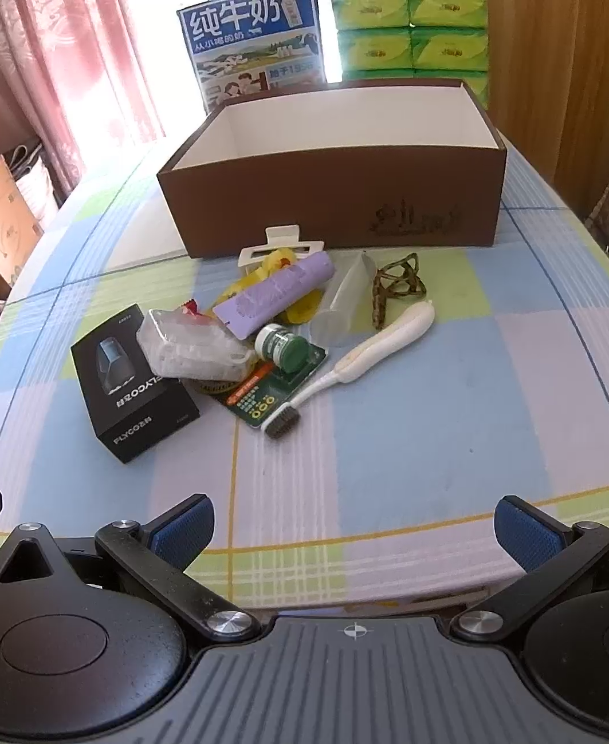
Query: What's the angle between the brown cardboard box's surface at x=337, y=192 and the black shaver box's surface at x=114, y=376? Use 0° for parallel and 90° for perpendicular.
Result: 88 degrees.
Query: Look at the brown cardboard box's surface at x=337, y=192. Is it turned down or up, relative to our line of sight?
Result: Down.
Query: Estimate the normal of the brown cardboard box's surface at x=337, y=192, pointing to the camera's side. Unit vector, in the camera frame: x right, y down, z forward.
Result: [-0.12, 0.81, -0.57]
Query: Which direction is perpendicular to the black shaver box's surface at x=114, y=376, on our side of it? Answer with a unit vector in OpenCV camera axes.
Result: [-0.18, -0.61, -0.77]
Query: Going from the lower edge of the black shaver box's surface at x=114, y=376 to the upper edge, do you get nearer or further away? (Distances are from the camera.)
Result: Further away.
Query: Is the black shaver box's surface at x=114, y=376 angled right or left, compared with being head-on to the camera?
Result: Left.
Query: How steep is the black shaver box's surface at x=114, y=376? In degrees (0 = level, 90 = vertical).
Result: 1 degree.
